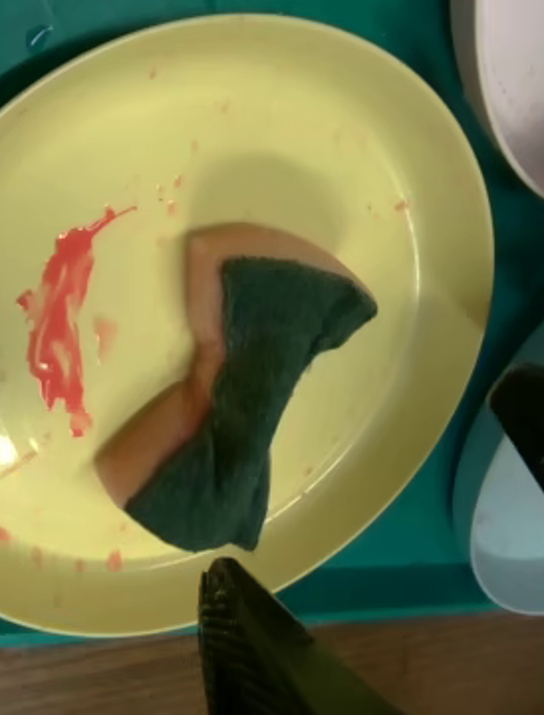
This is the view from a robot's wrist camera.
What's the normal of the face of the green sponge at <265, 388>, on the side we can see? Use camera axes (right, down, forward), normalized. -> x=0.34, y=0.26, z=-0.90
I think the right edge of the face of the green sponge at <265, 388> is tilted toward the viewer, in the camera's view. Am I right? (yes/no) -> no
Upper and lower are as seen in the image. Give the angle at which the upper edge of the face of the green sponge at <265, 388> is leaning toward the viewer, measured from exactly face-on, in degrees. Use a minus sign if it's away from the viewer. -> 19
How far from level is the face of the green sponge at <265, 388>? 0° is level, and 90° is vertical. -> 16 degrees
